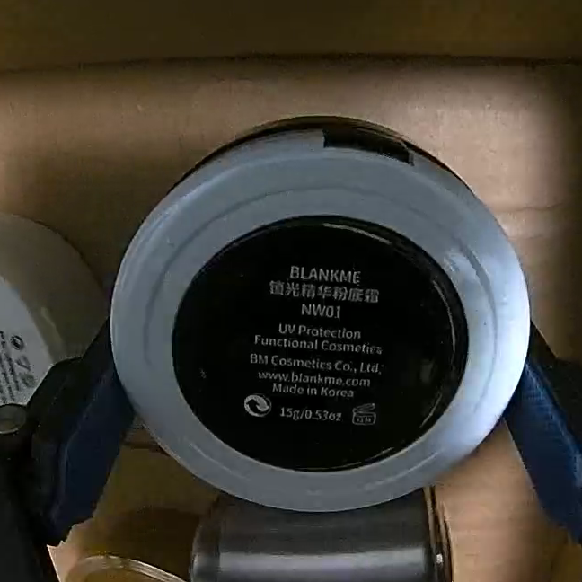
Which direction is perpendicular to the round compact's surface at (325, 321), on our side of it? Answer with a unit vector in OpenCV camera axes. x=-0.07, y=0.35, z=-0.94
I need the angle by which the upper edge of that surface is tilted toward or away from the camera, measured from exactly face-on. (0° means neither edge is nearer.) 23 degrees toward
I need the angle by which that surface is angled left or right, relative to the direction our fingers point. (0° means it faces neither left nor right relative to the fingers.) 1 degree left
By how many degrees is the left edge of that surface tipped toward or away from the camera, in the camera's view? 0 degrees
